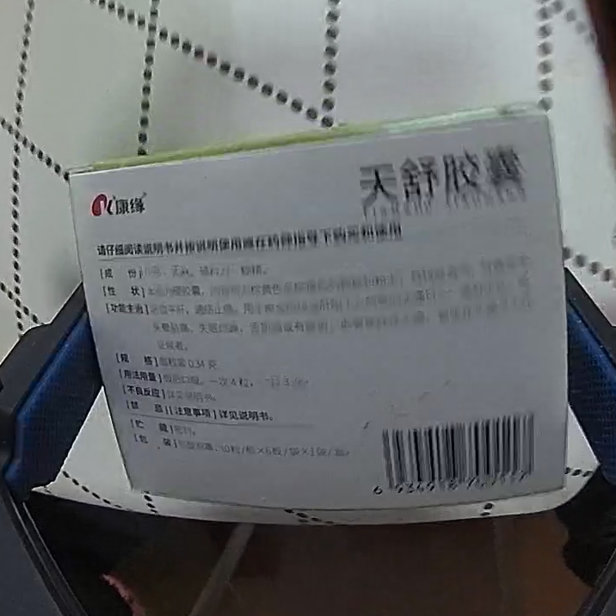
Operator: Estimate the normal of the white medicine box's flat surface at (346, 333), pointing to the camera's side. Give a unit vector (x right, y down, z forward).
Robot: x=-0.22, y=0.27, z=-0.94
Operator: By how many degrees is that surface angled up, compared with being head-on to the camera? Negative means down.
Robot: -19
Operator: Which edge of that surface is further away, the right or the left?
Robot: left
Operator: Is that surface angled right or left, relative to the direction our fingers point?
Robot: left
